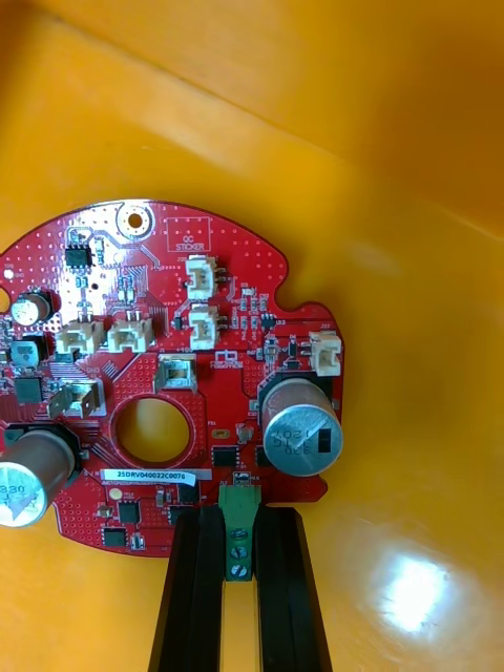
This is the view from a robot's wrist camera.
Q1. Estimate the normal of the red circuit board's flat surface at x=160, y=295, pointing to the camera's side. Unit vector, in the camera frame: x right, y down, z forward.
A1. [0.02, 0.25, -0.97]

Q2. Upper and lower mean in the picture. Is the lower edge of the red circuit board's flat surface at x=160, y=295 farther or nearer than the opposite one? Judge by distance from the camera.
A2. Farther

